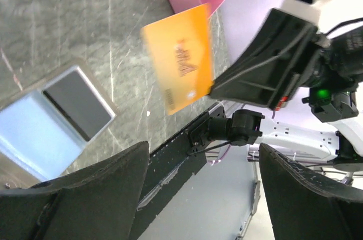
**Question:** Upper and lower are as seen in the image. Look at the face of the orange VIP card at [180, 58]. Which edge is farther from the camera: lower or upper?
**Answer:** lower

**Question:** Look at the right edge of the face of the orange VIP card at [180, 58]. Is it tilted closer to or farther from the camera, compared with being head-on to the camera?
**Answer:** farther

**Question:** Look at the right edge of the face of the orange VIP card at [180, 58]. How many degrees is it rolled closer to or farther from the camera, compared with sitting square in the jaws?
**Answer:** farther by 39°

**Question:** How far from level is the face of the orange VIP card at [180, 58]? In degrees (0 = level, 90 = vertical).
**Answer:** 36°

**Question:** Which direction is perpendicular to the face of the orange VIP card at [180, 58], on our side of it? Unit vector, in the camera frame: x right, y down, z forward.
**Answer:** [0.54, 0.55, -0.64]

